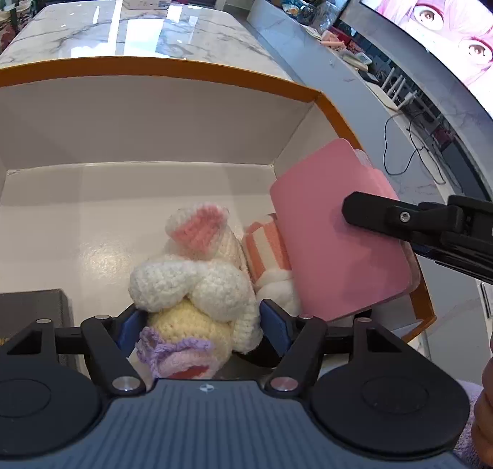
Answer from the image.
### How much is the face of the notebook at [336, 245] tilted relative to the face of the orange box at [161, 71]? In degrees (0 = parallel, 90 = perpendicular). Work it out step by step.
Normal (right, down, forward): x=-0.66, y=-0.21, z=-0.72
Other normal: x=0.30, y=0.85, z=-0.43
Result: 86°

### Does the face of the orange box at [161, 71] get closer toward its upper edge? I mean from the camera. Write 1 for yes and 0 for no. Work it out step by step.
Normal (right, down, forward): x=0.30, y=0.85, z=-0.43
Result: 1

